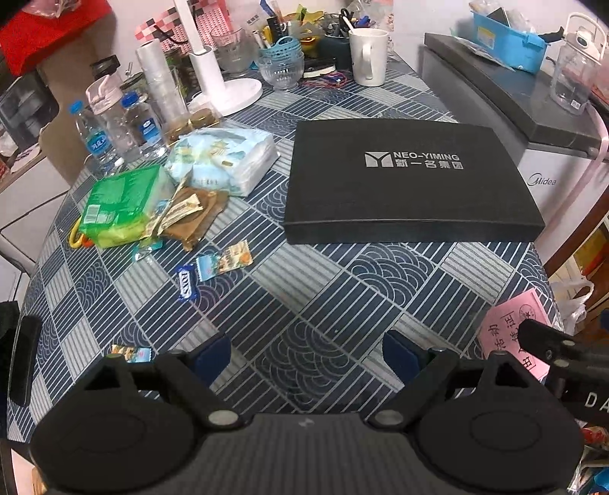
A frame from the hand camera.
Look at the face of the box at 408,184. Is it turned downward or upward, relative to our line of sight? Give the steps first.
Normal (right, down, forward): [-0.13, -0.53, -0.84]
Result: up
